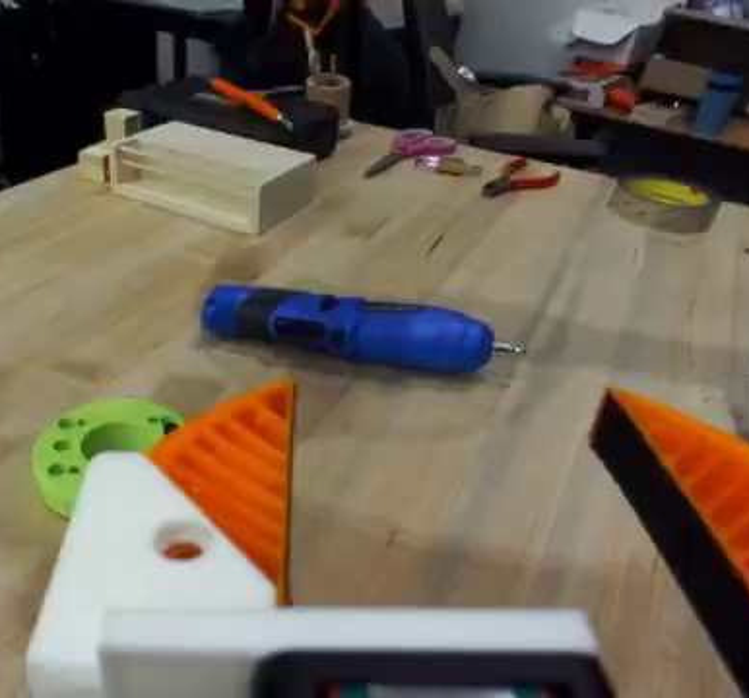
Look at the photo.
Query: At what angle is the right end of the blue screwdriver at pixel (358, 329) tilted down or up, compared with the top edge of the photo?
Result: down by 9°
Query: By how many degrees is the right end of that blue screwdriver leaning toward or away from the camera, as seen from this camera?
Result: toward the camera by 5°
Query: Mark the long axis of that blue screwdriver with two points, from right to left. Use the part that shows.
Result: (522, 356) and (203, 304)
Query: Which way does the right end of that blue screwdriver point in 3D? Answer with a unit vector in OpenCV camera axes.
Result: (0.98, 0.17, -0.06)
